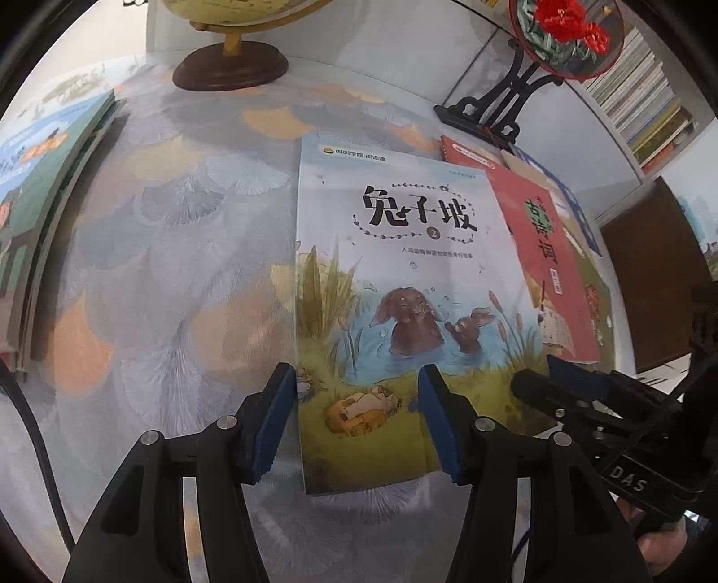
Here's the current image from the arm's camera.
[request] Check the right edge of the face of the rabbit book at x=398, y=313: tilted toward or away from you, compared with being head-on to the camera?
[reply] away
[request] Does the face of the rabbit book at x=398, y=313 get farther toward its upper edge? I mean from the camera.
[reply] yes
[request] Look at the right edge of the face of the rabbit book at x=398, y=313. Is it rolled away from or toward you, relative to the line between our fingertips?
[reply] away
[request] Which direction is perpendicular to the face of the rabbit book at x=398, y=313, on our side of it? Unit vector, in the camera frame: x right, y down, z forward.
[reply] x=0.28, y=-0.41, z=-0.87
